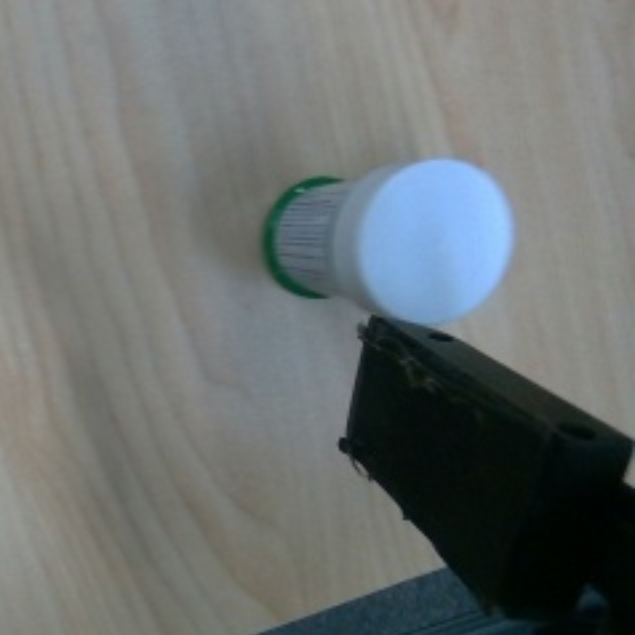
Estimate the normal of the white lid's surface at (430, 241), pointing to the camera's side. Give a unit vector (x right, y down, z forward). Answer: [0.50, 0.11, -0.86]
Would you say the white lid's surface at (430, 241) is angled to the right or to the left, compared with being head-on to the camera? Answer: Right
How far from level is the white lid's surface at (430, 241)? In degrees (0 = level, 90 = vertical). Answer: 3 deg
